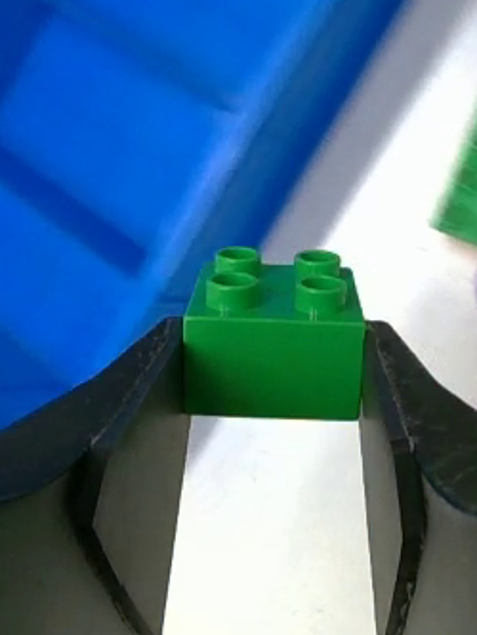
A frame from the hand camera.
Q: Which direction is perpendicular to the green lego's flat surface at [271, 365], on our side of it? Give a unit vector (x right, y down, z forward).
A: (-0.10, 0.38, -0.92)
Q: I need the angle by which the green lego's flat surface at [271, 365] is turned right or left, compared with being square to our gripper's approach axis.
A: left by 1°
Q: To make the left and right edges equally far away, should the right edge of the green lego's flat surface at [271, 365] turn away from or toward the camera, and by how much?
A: turn it away from the camera by 4°
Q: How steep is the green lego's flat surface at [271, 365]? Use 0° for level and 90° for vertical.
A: 26°
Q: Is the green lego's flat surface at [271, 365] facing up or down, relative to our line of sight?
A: down
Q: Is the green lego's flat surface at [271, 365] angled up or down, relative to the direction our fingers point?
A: up
